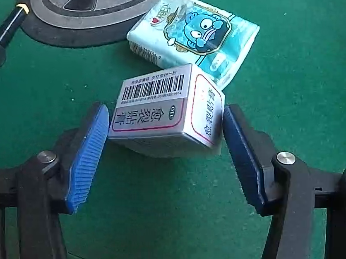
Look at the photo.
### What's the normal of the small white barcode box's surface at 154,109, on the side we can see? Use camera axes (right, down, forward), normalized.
x=-0.52, y=-0.39, z=-0.76

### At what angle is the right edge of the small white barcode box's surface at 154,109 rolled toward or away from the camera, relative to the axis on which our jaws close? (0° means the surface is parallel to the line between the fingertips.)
33° toward the camera.

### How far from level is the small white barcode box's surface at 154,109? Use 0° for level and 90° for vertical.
26°.

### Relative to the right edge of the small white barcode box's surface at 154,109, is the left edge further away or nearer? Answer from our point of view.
Further away.

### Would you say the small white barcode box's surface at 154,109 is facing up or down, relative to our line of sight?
Up.

